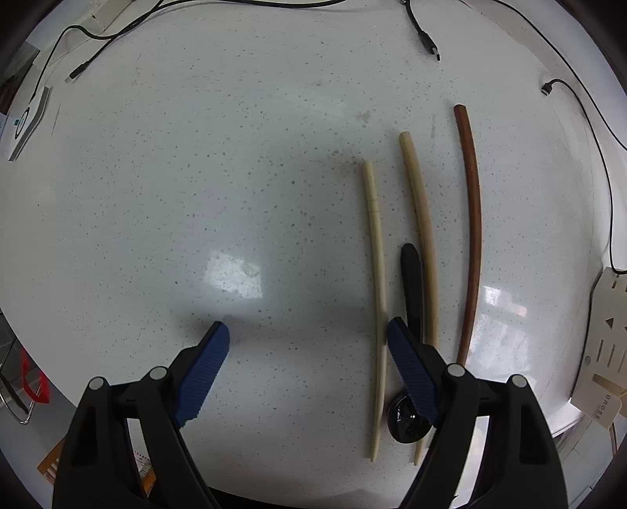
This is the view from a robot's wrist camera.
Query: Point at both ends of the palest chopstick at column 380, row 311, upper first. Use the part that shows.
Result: column 366, row 160 and column 374, row 461
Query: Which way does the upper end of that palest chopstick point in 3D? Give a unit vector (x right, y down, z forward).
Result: [-0.10, -0.99, -0.07]
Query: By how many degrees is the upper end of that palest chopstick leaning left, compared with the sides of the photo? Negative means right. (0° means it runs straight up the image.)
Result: 1
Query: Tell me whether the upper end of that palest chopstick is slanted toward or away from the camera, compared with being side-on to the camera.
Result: Toward
